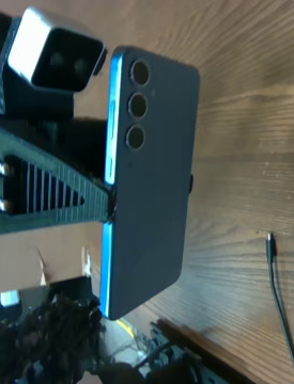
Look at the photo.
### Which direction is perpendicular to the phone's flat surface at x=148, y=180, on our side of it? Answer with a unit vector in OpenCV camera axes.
(0.76, 0.21, -0.62)

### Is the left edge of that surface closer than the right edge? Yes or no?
yes

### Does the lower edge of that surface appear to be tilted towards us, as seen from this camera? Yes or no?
no

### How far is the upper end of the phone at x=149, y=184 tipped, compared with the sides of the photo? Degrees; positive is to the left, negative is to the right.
-5

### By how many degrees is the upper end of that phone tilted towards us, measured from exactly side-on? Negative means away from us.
13

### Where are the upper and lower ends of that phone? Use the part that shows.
x=162, y=52 and x=137, y=318

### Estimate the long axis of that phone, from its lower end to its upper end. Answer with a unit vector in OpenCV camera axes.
(0.09, -0.97, -0.22)

